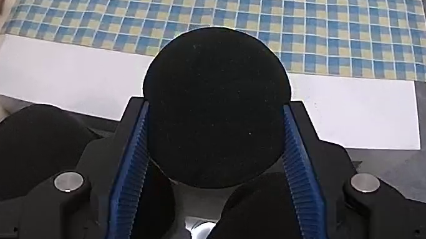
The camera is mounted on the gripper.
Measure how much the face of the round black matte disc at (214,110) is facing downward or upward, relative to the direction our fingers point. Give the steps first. Normal (right, down, forward): (-0.02, -0.14, -0.99)
Fingers: (0.00, -0.51, 0.86)
Result: Upward by 38°
